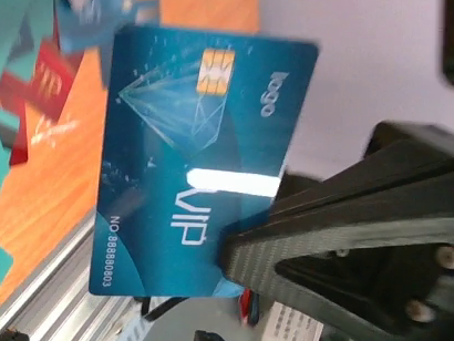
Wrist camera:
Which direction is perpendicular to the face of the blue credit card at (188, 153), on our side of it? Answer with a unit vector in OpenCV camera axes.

x=0.29, y=0.41, z=-0.86

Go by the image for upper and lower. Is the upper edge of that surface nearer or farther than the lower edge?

nearer

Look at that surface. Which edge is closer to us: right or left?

left

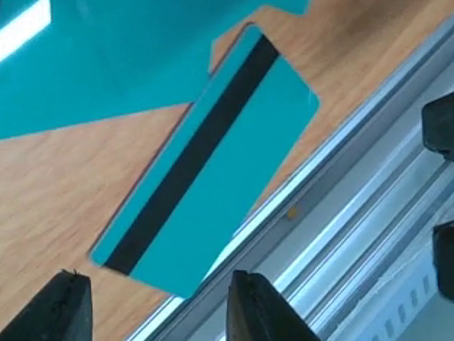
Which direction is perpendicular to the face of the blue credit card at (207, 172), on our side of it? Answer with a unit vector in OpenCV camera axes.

x=0.65, y=0.43, z=-0.62

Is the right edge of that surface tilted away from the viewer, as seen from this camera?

yep

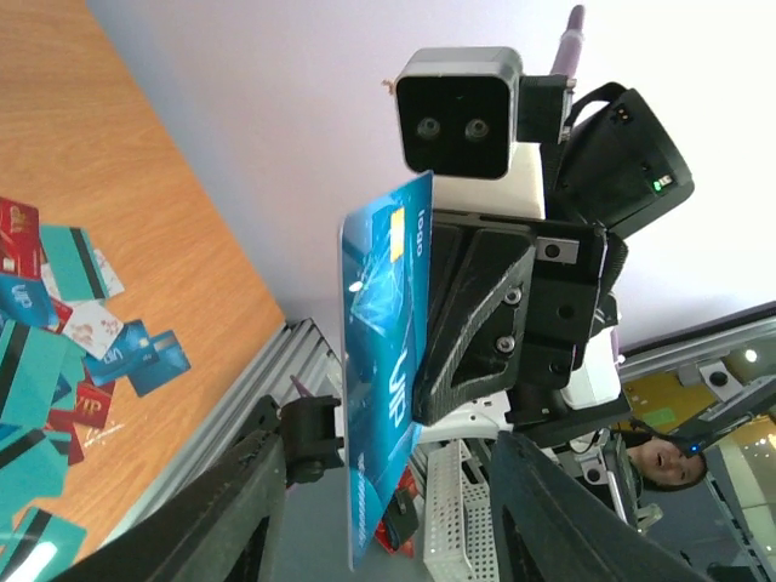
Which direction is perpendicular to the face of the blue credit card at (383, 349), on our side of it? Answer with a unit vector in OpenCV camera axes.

x=0.92, y=0.15, z=-0.37

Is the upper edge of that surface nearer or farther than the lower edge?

nearer

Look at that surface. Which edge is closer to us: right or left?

left

